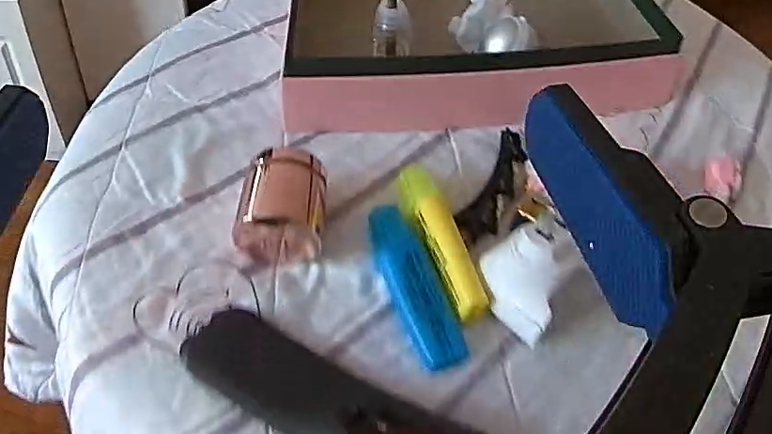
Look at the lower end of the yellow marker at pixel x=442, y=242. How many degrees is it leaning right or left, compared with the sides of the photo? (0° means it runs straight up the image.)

right by 27°

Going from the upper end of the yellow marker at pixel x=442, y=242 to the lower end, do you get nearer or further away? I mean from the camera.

nearer

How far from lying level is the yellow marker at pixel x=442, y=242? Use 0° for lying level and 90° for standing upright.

2°

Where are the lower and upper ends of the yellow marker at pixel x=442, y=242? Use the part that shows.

x=479, y=316 and x=405, y=168

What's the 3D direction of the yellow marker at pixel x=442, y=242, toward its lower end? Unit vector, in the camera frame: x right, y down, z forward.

x=0.31, y=0.73, z=-0.61

